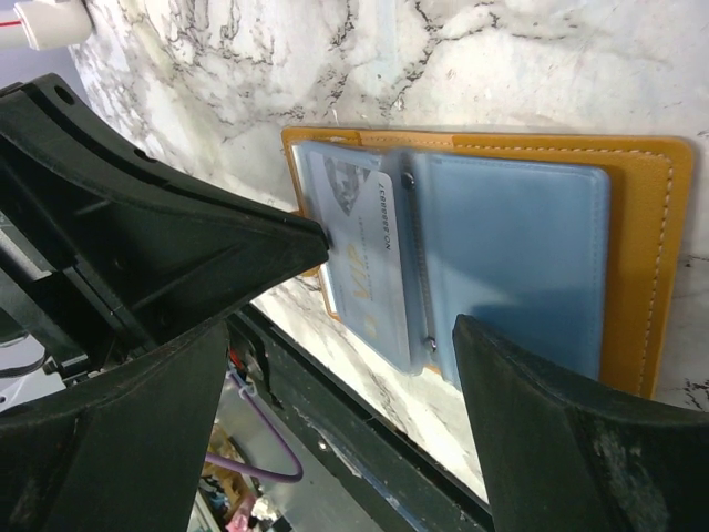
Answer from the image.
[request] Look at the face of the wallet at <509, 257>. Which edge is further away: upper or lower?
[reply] Lower.
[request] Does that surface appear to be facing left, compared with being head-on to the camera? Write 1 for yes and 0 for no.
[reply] 1
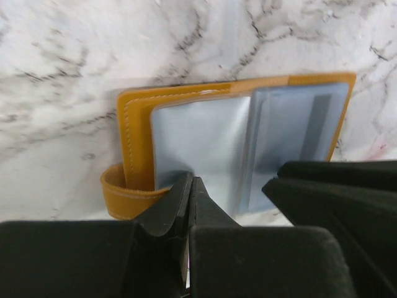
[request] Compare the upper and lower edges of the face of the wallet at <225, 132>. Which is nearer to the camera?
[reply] Upper.
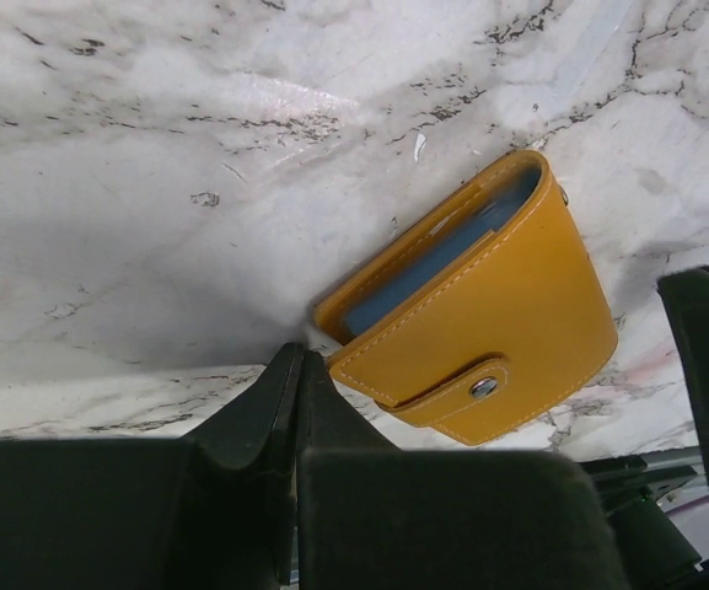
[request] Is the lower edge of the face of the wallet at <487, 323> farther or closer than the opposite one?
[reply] Farther.
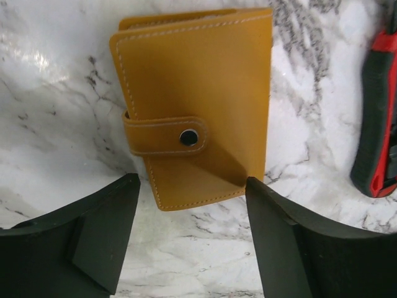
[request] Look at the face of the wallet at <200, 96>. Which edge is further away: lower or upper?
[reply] Lower.
